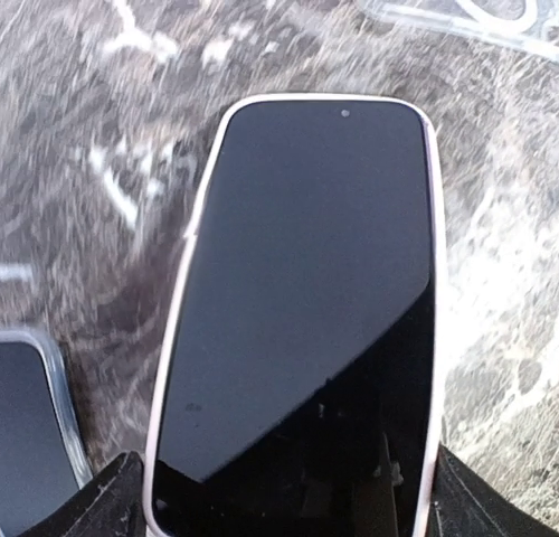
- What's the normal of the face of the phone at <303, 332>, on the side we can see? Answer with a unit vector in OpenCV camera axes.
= (-0.10, -0.38, -0.92)
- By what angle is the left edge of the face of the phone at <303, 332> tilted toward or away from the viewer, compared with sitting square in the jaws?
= 6° away.
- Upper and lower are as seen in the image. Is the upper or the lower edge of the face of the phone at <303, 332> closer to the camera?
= Lower.
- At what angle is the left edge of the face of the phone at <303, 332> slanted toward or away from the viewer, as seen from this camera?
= 3° away.
